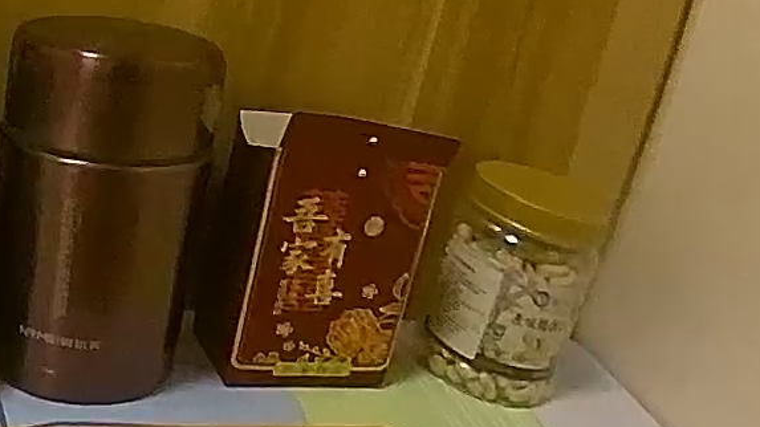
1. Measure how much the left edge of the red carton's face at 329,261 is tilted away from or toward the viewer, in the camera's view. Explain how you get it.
Normal (right, down, forward): [0.45, 0.39, -0.80]
Result: toward by 27°
